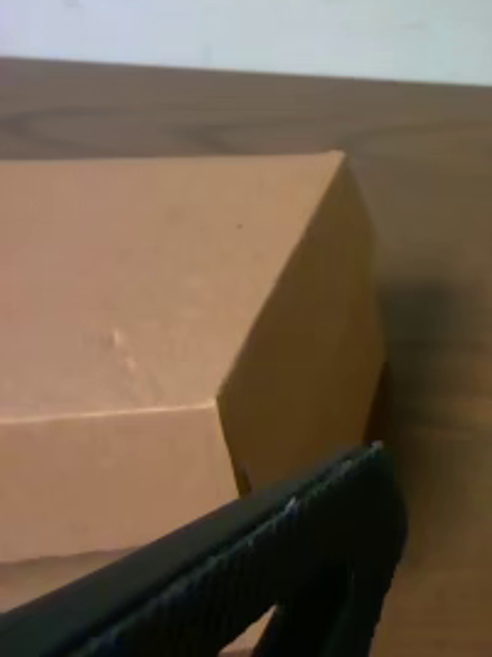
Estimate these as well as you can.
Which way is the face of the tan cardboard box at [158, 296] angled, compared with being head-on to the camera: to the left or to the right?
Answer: left
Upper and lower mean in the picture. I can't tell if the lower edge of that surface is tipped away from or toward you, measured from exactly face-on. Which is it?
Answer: toward
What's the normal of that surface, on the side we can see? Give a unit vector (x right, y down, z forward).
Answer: x=-0.22, y=-0.80, z=-0.56
